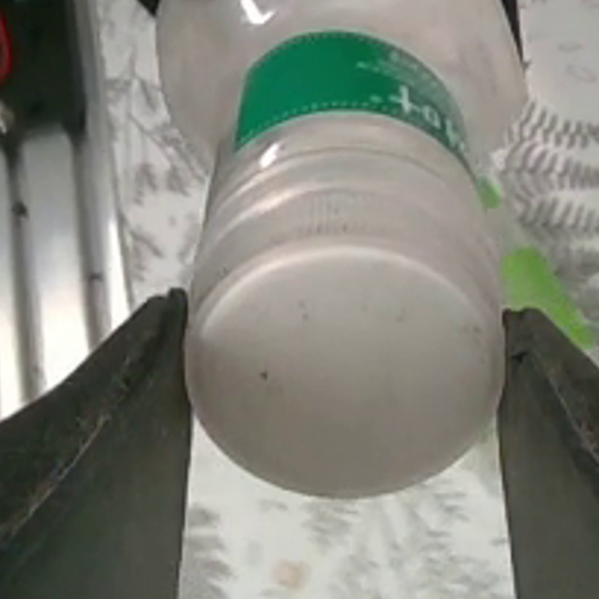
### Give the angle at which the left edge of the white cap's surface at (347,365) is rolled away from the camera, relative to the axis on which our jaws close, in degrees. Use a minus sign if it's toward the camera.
-1

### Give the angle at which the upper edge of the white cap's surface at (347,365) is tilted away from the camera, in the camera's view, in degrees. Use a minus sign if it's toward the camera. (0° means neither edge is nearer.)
-33

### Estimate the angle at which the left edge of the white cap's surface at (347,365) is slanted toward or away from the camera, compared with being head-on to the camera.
0°

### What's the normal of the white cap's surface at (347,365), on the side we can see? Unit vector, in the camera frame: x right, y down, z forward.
(-0.03, 0.50, -0.87)

